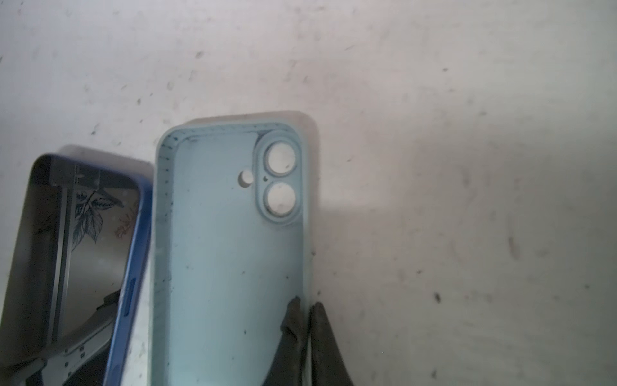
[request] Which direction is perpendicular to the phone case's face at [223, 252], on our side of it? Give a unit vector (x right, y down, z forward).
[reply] [-0.15, -0.05, -0.99]
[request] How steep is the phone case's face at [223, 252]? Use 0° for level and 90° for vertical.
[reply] 1°.
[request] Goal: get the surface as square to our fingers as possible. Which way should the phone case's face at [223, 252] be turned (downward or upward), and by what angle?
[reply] Turn it down by 31°.
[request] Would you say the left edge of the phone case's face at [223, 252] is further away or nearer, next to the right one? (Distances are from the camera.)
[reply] Further away.
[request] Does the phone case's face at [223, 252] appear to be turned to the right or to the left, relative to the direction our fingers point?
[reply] Left.
